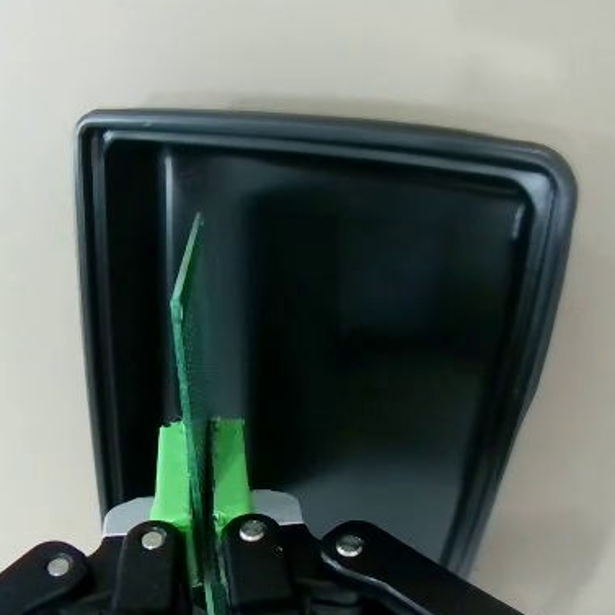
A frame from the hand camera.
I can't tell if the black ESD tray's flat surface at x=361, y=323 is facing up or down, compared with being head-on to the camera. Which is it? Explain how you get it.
Normal (right, down, forward): (-0.45, 0.28, -0.85)
Result: Down
